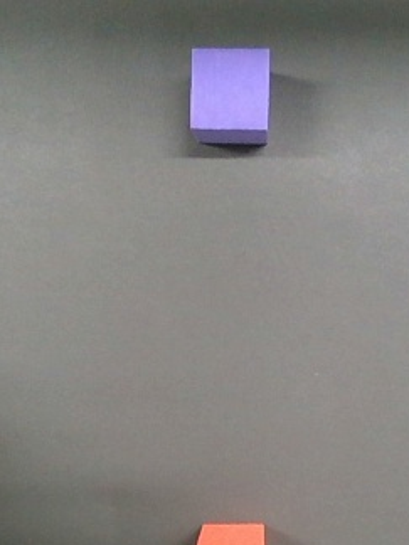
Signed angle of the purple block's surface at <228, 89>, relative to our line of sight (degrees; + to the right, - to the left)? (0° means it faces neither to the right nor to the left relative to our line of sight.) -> -6
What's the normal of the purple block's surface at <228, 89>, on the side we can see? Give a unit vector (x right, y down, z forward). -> x=-0.14, y=0.01, z=-0.99
